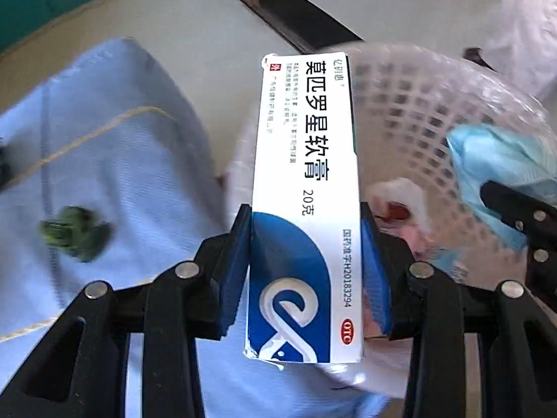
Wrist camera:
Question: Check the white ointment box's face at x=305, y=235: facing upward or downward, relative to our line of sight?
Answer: up

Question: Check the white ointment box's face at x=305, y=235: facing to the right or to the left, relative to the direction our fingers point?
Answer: left

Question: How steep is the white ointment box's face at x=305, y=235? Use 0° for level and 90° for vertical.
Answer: 13 degrees

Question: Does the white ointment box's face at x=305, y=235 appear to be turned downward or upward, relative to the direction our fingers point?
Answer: up

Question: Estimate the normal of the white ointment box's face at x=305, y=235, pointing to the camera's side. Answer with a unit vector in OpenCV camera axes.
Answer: [-0.16, -0.23, -0.96]

